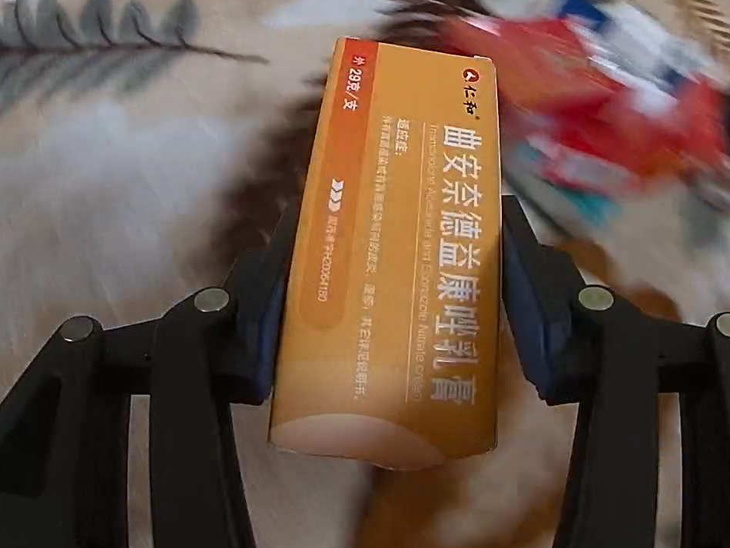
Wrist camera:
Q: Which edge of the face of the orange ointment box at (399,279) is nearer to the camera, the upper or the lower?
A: lower
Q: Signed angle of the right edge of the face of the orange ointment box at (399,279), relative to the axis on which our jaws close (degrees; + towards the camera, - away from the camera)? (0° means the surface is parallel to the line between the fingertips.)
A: -10
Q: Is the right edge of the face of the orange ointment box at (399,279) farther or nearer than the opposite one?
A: farther
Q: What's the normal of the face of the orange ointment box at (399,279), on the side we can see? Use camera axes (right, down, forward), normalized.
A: x=0.11, y=-0.29, z=-0.95
